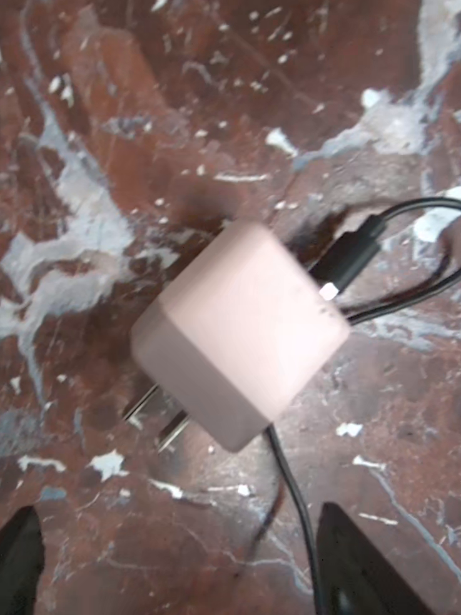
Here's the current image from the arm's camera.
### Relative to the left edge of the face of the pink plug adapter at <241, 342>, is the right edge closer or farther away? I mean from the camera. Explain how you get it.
Normal (right, down, forward): [0.23, 0.21, -0.95]
Result: Farther away.

